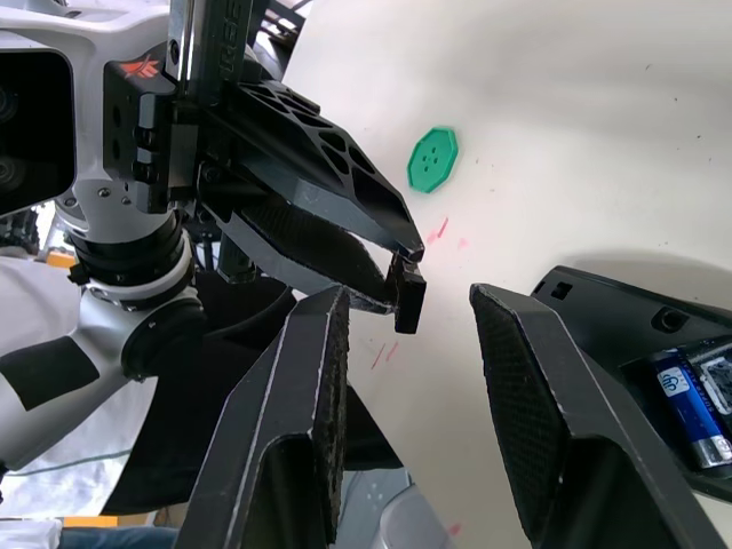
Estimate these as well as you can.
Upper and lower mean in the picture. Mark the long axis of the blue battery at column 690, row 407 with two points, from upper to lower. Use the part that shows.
column 666, row 353 and column 718, row 467
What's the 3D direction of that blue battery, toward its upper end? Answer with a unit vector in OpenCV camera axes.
(-0.10, -0.87, 0.48)
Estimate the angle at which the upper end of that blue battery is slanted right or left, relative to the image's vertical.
24 deg left
